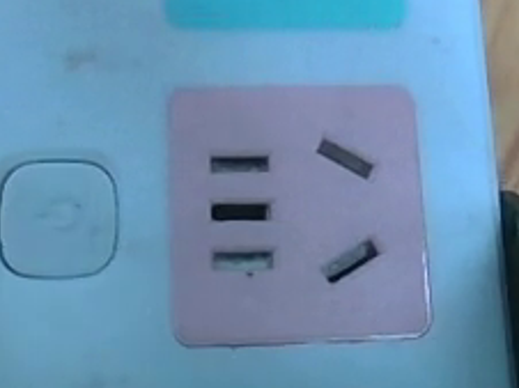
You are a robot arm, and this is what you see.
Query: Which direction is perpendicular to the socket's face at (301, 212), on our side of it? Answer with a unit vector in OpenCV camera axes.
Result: [0.14, -0.15, -0.98]
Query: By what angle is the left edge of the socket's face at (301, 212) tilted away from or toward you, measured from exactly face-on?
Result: Toward me by 10 deg
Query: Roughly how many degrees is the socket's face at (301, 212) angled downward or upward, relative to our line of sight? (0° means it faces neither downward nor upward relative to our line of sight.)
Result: Upward by 8 deg
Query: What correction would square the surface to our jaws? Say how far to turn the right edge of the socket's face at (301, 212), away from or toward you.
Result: Turn it toward me by 6 deg
